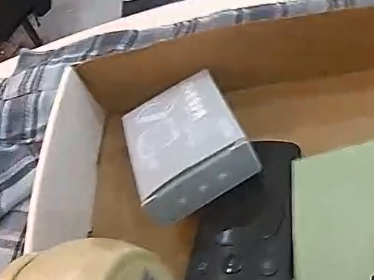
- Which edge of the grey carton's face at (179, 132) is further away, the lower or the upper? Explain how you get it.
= Normal (right, down, forward): (-0.44, -0.69, -0.57)
Result: upper
